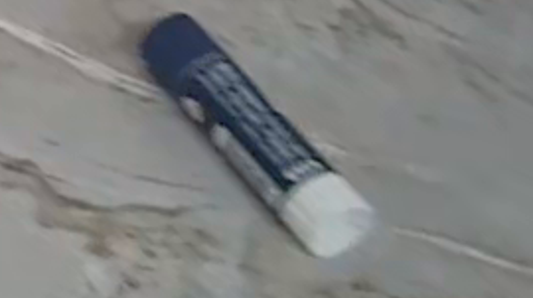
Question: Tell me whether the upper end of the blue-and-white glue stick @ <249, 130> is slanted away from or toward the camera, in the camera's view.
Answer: away from the camera

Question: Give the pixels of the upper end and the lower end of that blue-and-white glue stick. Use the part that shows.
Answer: <153, 24> and <353, 245>

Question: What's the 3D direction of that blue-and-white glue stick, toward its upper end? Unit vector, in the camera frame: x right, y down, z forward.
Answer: (-0.58, -0.68, 0.45)

